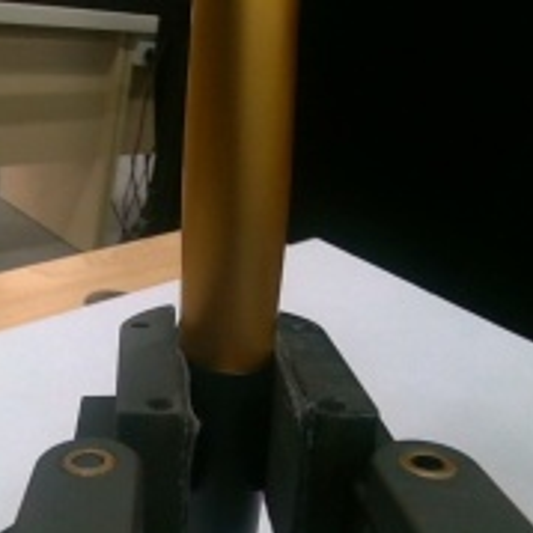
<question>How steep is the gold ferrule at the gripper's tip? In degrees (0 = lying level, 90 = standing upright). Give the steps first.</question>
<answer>Ends: upper (250,0); lower (229,372)
Axis, lower to upper (right, down, forward): x=0.06, y=-0.98, z=-0.17
Up: x=0.24, y=-0.89, z=-0.38
Result: 74 degrees.</answer>
